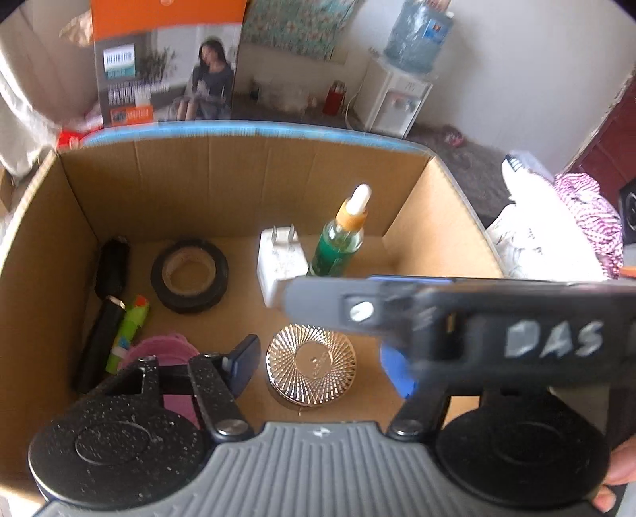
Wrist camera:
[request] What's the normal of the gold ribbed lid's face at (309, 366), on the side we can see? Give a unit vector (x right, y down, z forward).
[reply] [0.22, -0.47, -0.85]
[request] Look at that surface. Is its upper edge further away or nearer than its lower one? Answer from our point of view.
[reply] Further away
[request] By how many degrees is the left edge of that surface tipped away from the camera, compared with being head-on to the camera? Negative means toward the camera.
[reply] -11
